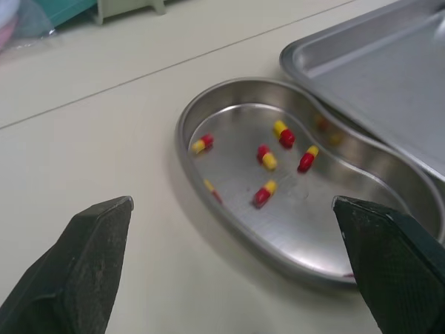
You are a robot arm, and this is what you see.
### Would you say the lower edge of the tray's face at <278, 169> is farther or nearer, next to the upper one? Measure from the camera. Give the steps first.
Normal (right, down, forward): (0.03, -0.63, -0.77)
Result: nearer

